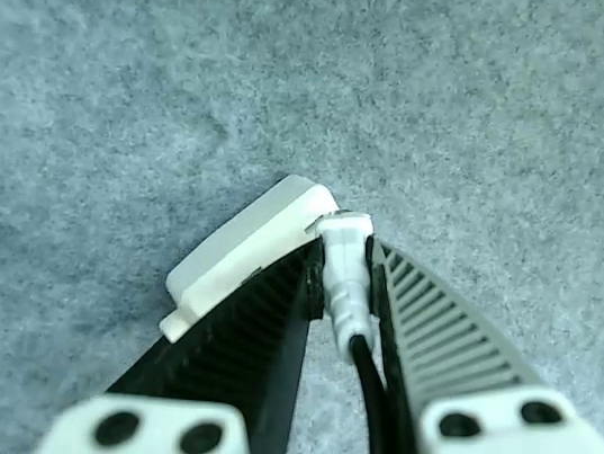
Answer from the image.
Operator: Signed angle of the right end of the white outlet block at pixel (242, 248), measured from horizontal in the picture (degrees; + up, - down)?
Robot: 39
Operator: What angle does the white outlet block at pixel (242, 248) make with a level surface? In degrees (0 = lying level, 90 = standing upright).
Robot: 6°
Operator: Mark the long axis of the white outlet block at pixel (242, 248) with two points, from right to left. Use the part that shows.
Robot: (323, 183) and (152, 321)
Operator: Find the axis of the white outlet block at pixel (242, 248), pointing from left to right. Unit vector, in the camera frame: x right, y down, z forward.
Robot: x=0.77, y=-0.63, z=0.02
